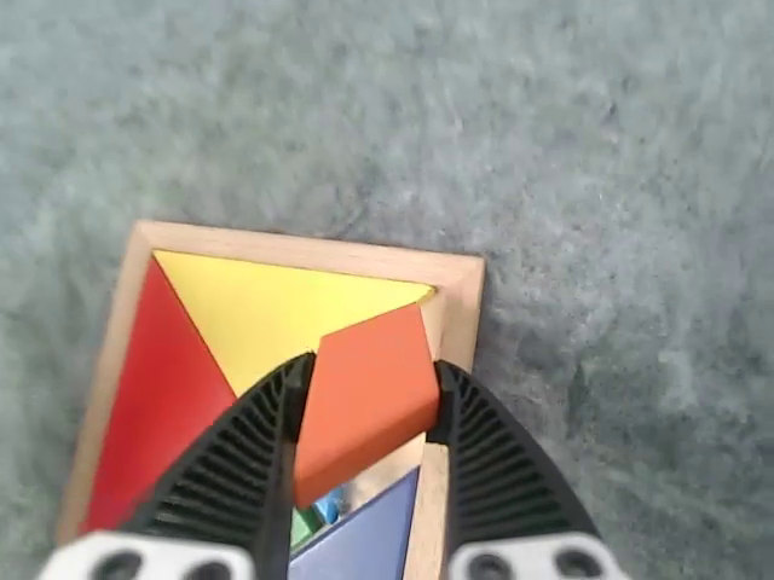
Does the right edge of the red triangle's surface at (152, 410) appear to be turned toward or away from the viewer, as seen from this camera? toward
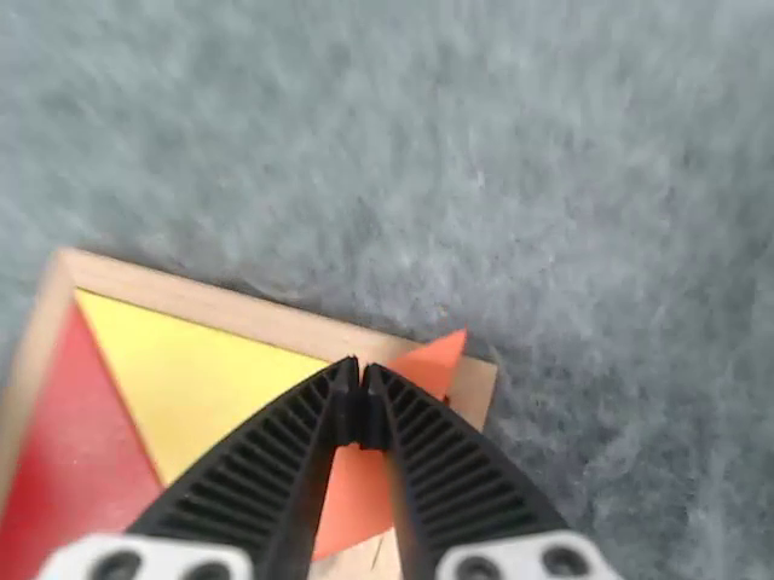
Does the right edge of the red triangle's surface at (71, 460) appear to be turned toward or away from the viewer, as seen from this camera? toward
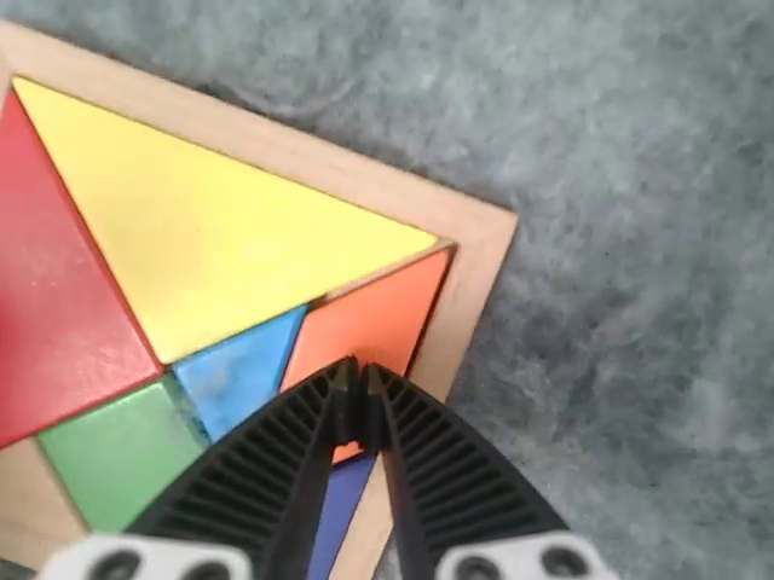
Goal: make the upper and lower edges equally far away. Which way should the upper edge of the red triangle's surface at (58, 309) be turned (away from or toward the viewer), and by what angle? turn it 12° away from the viewer
